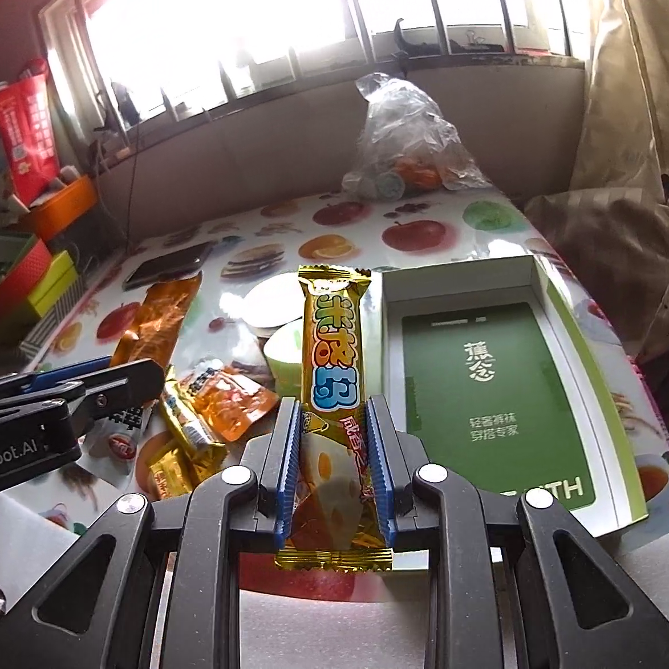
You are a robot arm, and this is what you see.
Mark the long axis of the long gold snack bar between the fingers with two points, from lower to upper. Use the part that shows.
336,570 and 330,265

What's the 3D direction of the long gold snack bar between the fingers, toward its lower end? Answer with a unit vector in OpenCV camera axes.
[0.02, 0.83, -0.56]

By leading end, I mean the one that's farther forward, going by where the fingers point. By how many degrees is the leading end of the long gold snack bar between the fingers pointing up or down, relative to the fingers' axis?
up by 38 degrees

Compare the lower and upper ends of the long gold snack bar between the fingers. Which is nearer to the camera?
the lower end

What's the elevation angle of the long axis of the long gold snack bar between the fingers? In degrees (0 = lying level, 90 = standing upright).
14 degrees

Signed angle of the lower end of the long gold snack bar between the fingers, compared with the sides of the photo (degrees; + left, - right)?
-1

